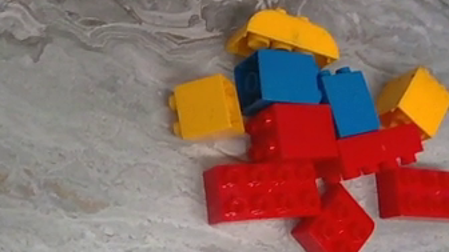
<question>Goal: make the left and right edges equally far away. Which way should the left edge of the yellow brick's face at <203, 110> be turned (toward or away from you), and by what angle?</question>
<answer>Turn it toward me by 19°</answer>
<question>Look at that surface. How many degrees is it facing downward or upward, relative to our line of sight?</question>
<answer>Upward by 9°</answer>
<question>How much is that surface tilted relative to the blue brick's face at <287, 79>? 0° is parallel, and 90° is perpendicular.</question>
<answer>42°</answer>
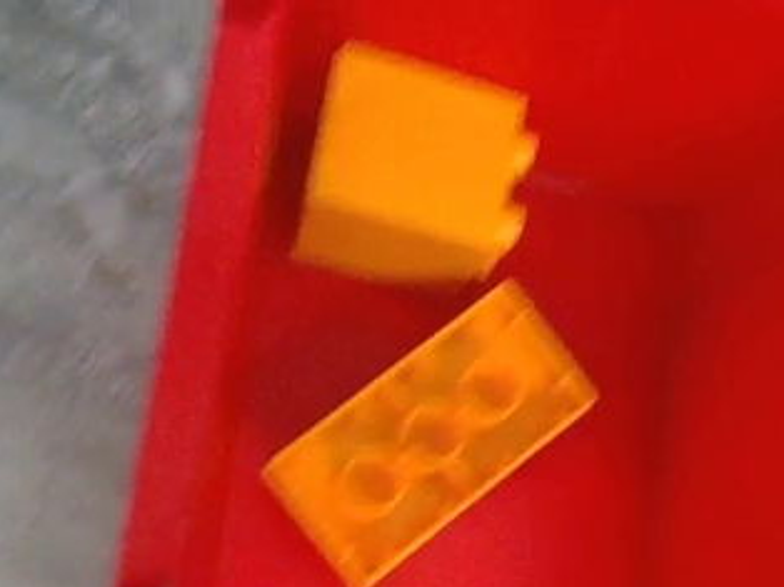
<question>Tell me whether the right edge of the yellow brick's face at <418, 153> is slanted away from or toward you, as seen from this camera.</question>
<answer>Away from me</answer>
